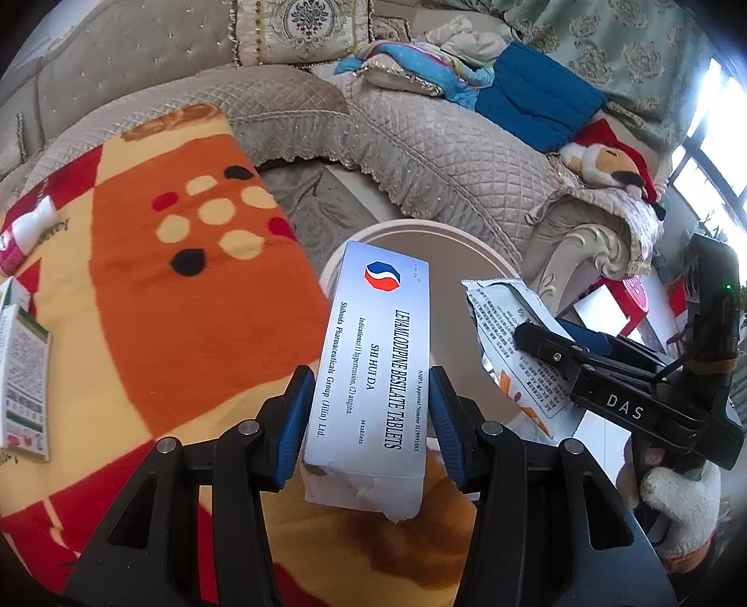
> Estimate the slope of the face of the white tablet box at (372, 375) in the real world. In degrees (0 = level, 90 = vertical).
2 deg
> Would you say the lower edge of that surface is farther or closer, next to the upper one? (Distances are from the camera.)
closer
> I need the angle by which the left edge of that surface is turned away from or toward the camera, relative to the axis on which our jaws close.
12 deg toward
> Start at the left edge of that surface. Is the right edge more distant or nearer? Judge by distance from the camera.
more distant
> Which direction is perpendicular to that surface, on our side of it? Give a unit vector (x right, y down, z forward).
[0.23, -0.51, -0.83]
